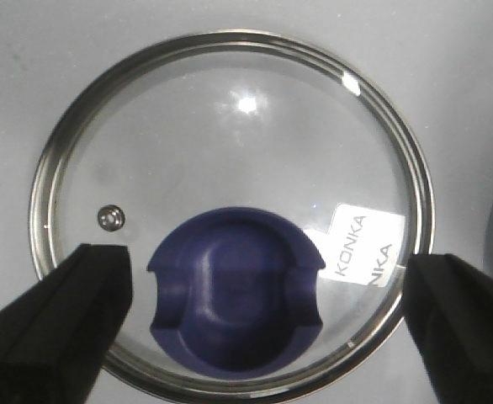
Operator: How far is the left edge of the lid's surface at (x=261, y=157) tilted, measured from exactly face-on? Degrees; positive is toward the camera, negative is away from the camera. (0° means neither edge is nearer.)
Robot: 4
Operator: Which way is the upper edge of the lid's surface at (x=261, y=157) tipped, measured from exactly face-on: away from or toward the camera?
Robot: Toward.
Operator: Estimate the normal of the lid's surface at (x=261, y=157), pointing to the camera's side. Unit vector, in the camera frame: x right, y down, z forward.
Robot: x=0.03, y=0.28, z=-0.96
